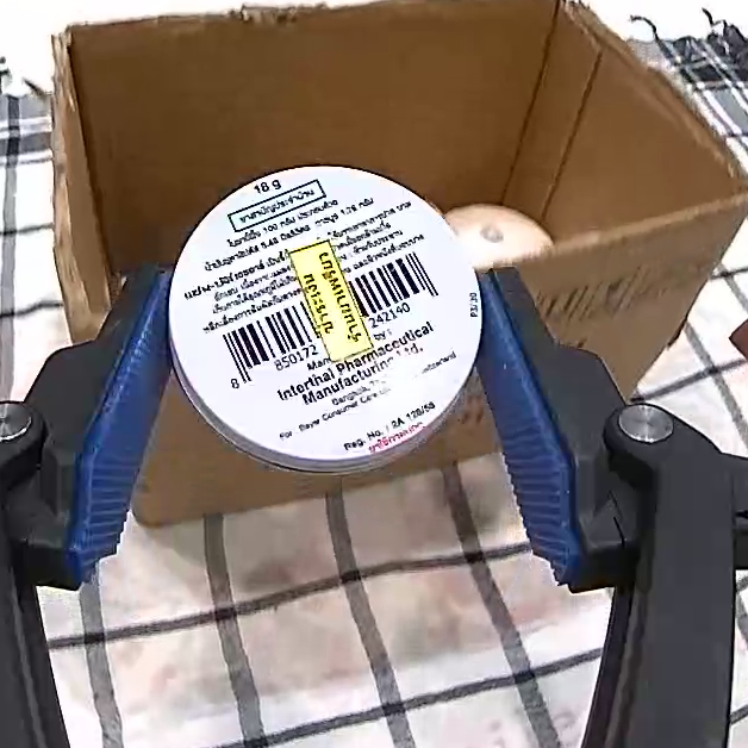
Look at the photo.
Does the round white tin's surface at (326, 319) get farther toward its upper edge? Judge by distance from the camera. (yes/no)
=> yes
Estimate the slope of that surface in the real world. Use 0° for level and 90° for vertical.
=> 20°
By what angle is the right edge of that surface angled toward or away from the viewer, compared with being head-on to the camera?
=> 4° away from the viewer
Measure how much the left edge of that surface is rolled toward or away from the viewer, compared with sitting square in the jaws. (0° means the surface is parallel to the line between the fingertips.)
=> 3° toward the viewer
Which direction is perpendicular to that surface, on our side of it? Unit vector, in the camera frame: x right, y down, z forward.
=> (0.13, -0.20, -0.97)
